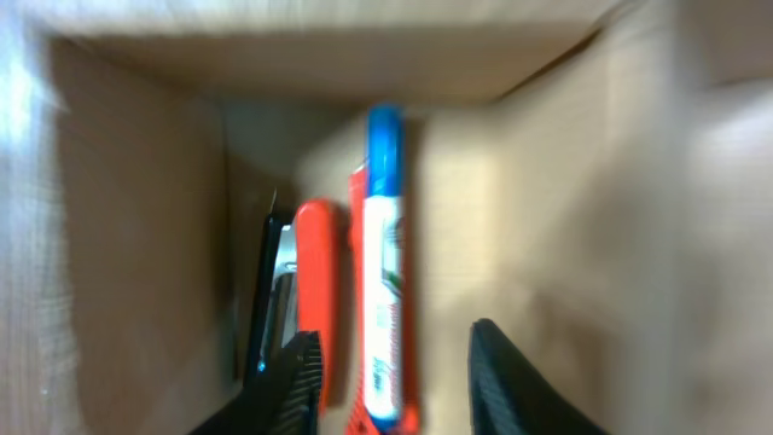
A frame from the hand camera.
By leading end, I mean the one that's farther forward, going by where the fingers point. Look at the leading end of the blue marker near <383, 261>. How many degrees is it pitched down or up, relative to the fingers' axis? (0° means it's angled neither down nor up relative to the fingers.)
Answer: up by 66°
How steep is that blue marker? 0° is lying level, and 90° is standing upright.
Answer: 5°
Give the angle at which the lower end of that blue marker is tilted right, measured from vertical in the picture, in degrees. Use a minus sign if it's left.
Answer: 0
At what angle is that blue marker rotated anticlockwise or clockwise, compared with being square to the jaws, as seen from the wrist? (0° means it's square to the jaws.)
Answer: 0°
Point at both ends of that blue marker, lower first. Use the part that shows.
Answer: <382, 431> and <384, 105>
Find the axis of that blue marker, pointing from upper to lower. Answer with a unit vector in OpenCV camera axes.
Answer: x=-0.01, y=1.00, z=0.02
